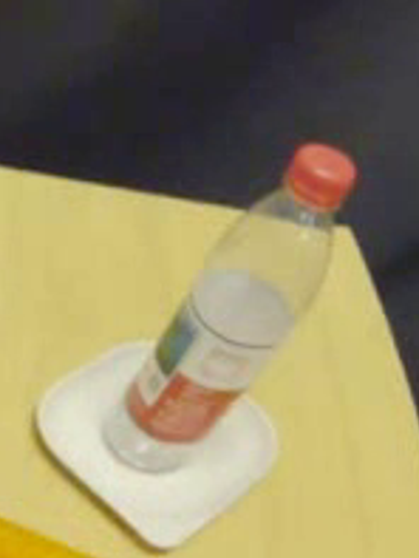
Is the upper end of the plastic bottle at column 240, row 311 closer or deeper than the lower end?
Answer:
closer
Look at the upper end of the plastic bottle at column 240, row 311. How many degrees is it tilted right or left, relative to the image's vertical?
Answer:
right by 33 deg
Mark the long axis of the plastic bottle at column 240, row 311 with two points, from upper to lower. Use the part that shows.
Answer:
column 331, row 148 and column 128, row 465
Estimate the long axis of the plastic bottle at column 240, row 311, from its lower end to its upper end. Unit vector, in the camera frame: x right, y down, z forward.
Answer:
[0.40, -0.77, -0.50]
